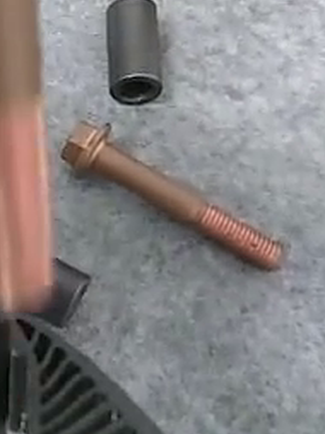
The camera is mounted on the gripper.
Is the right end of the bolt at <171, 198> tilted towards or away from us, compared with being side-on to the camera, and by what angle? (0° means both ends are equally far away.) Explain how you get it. Ends: right <281, 263>; left <68, 136>
Axis, left to right (right, down, forward): x=0.85, y=0.53, z=0.05
Result: 3° away
